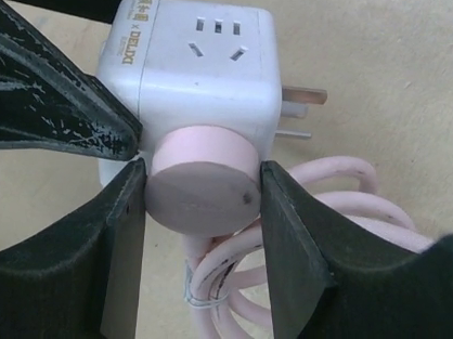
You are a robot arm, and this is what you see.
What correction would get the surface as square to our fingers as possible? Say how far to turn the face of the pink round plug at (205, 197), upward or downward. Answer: Turn it 15° downward.
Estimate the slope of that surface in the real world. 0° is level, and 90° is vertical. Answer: 53°.
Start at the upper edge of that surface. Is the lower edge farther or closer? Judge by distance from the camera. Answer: Farther.
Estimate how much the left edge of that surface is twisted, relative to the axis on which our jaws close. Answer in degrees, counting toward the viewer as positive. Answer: 0
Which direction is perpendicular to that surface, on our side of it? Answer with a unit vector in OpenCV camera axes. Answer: (0.03, 0.66, -0.75)
